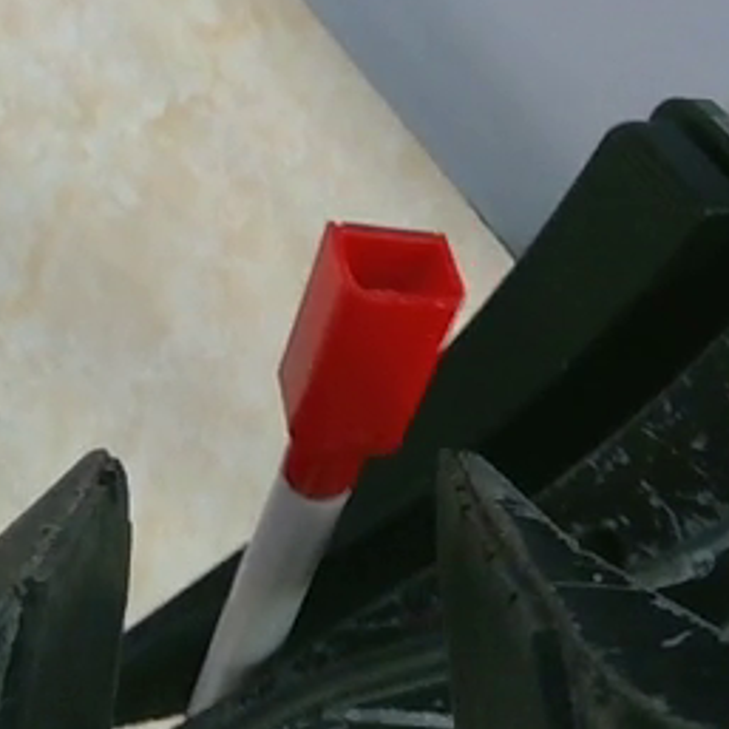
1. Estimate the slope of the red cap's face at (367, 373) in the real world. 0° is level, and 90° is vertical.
68 degrees.
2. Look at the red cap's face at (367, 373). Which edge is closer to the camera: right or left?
Left.
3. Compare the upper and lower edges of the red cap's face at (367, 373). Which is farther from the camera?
Lower.
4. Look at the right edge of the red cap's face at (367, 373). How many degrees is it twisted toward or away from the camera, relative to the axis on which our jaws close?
8 degrees away.
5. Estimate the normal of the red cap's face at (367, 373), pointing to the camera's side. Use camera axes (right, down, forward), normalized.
[0.17, 0.69, -0.71]
